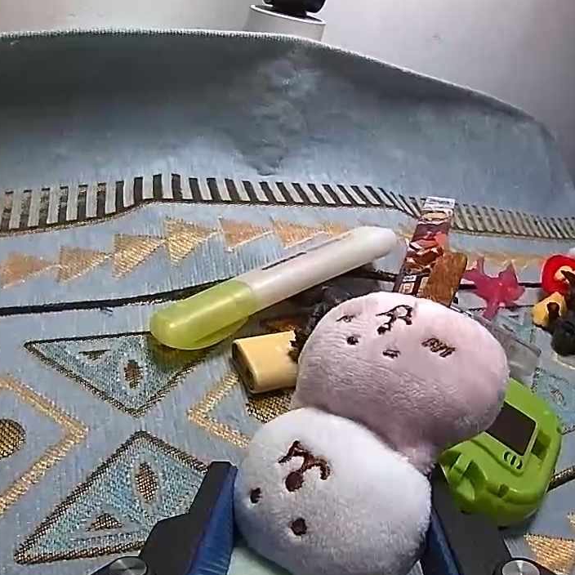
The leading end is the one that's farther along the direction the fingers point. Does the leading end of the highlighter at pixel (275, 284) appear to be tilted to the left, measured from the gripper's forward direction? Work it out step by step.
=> Ends: right (395, 227); left (155, 344)
Axis, left to right (right, down, forward): x=0.80, y=-0.39, z=0.46
Fingers: x=0.06, y=-0.15, z=0.99
Result: no
